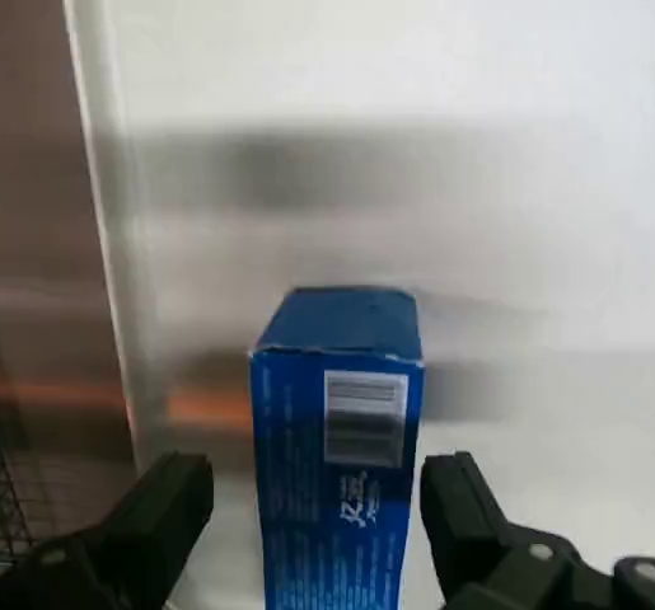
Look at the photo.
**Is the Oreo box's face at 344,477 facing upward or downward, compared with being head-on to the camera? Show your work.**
Normal (right, down, forward): (-0.16, 0.34, -0.93)
Result: Downward

